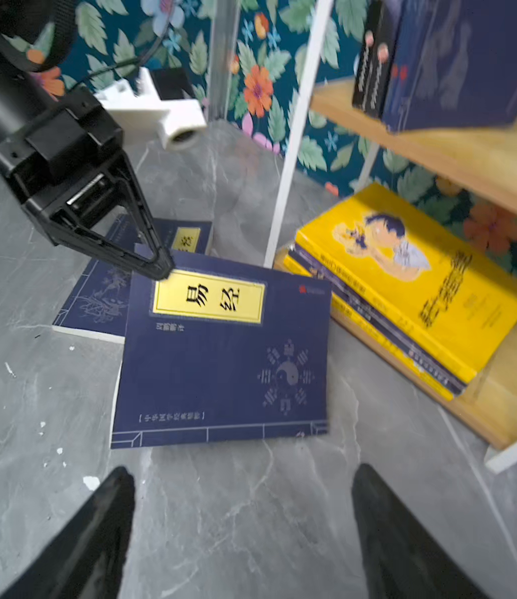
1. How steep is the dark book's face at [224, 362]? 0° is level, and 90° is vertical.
36°.
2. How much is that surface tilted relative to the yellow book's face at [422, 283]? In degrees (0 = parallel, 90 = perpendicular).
34°.
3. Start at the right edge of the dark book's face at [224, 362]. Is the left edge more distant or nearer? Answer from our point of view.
Nearer.
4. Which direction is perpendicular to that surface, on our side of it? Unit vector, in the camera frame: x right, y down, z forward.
[0.39, -0.12, -0.91]
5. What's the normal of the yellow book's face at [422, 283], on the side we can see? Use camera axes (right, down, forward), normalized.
[0.12, -0.62, -0.77]
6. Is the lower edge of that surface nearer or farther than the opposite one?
Nearer.
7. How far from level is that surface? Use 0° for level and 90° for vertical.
6°.
